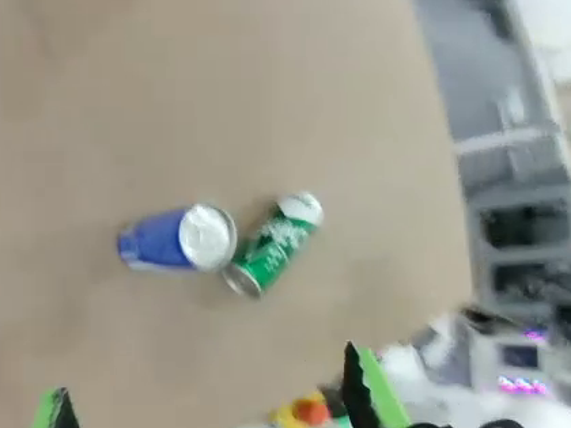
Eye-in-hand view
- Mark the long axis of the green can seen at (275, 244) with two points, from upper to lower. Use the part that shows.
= (314, 196) and (235, 290)
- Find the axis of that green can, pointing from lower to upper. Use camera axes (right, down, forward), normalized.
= x=0.54, y=-0.64, z=0.55
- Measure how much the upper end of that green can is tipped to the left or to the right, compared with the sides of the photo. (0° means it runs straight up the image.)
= to the right by 40°
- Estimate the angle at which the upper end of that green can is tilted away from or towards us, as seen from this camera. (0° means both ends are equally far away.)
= away from us by 30°
